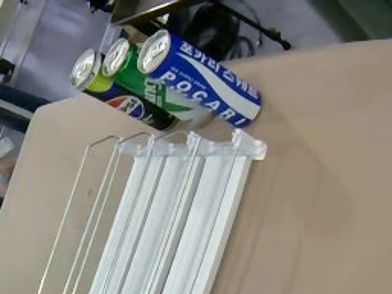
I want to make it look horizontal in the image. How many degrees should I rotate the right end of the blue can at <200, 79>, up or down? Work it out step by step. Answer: Ends: right <257, 114>; left <142, 47>
Result: Turn it up by 30 deg
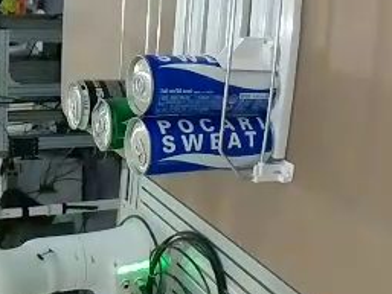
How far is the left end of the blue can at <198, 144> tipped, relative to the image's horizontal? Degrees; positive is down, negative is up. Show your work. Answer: Ends: left <125, 145>; right <272, 144>
Result: 1
